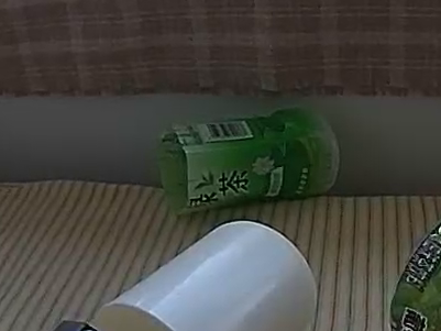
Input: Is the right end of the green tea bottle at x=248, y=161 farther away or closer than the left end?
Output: Farther away.
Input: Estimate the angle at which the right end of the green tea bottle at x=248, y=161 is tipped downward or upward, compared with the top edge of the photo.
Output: Upward by 10 degrees.
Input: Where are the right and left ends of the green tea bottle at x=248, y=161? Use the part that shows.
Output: x=337, y=146 and x=160, y=177
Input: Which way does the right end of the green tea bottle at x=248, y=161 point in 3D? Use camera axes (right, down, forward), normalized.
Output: x=0.94, y=-0.17, z=0.31
